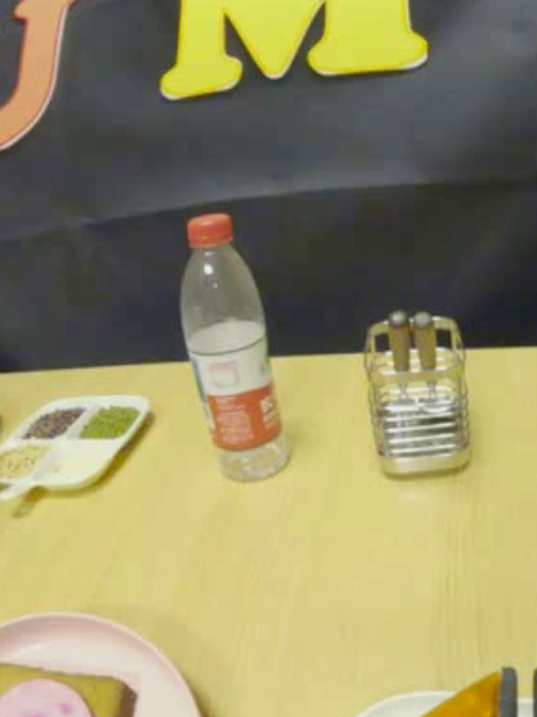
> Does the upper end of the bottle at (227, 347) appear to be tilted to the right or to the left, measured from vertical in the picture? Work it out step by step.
Ends: upper (208, 214); lower (260, 479)
Result: Left.
